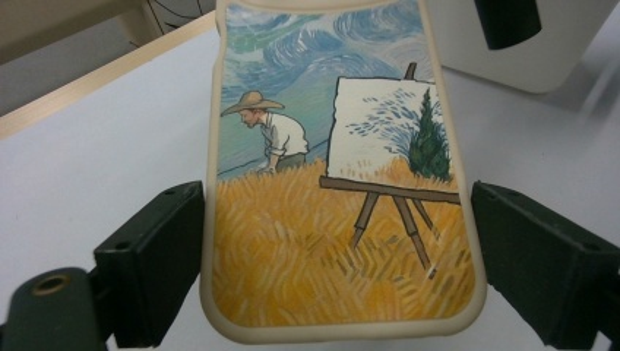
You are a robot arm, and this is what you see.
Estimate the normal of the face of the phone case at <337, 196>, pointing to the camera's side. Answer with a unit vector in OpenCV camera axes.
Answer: x=-0.01, y=-0.38, z=-0.92
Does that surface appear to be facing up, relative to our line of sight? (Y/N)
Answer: Y
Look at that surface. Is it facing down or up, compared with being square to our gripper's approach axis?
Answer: Up
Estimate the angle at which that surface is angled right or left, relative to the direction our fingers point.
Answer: Left by 1°
